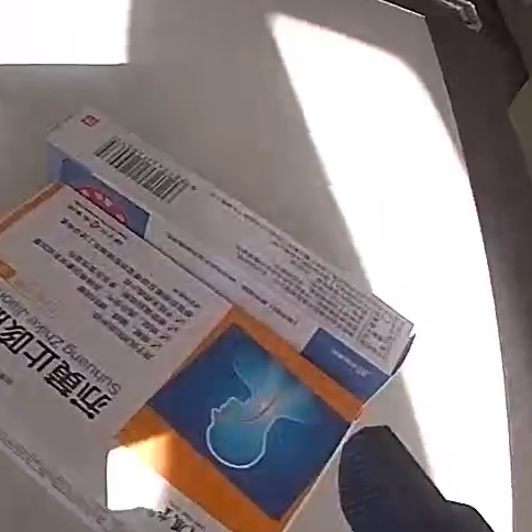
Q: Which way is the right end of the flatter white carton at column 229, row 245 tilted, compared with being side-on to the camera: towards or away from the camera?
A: towards the camera
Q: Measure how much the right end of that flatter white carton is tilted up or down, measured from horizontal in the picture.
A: down by 35°
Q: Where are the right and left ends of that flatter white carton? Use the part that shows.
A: column 400, row 367 and column 54, row 127
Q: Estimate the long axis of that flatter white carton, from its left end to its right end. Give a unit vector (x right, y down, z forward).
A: [0.82, 0.57, -0.08]
